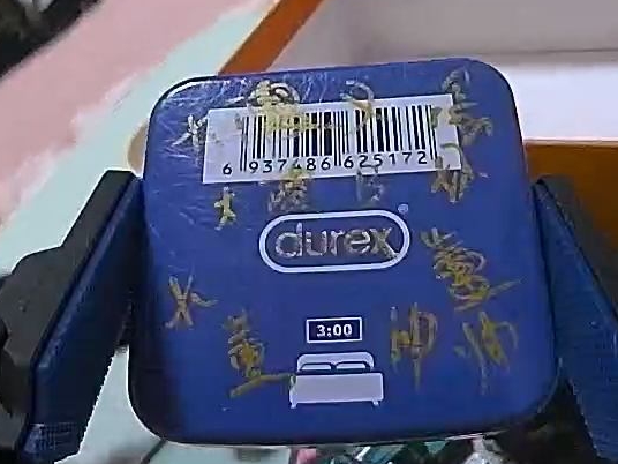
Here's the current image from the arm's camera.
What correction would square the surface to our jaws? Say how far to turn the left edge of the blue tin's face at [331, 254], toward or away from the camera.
turn it toward the camera by 4 degrees
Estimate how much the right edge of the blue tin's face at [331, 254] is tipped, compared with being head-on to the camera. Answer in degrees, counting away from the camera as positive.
-3
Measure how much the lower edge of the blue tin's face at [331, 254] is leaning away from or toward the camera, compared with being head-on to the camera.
toward the camera by 15 degrees
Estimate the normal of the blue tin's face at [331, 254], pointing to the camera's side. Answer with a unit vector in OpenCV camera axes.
x=-0.09, y=-0.29, z=-0.95
